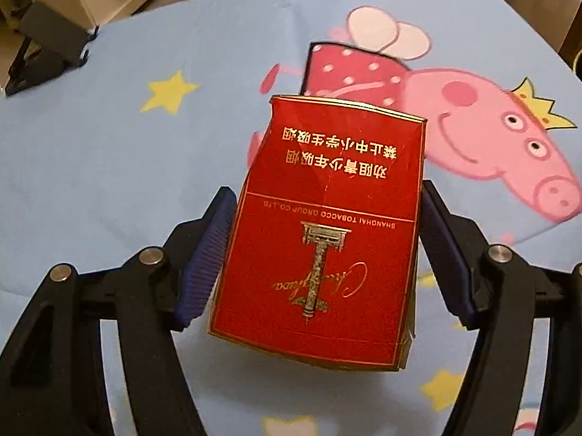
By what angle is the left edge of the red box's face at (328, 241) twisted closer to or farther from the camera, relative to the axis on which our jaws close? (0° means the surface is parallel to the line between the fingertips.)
Farther by 2°
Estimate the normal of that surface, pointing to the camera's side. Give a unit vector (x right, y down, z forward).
x=-0.12, y=-0.21, z=-0.97
